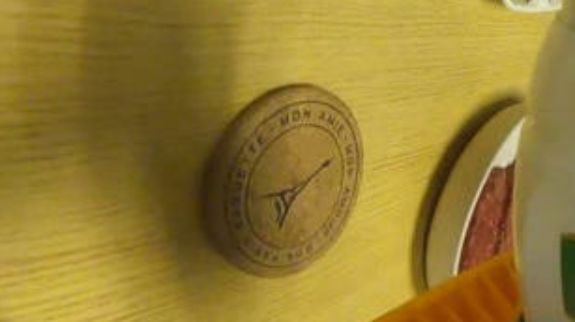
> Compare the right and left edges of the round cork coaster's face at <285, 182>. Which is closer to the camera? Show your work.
Normal (right, down, forward): [0.72, 0.20, -0.67]
Result: The left edge.
